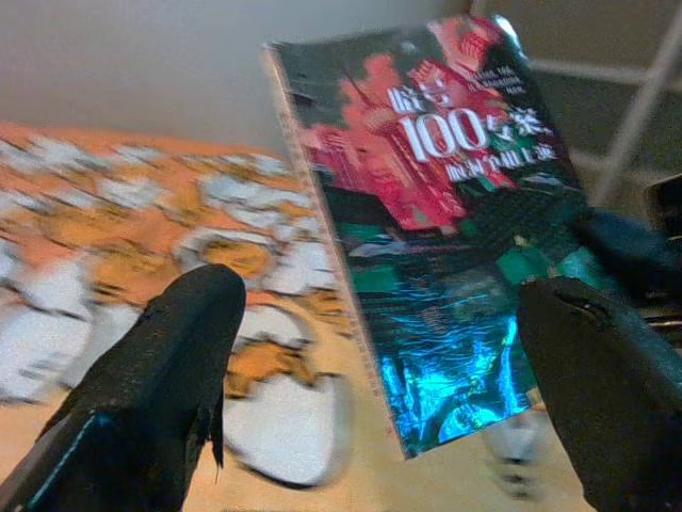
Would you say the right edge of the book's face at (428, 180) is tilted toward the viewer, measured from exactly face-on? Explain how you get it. Normal (right, down, forward): x=0.19, y=-0.24, z=-0.95
Result: No.
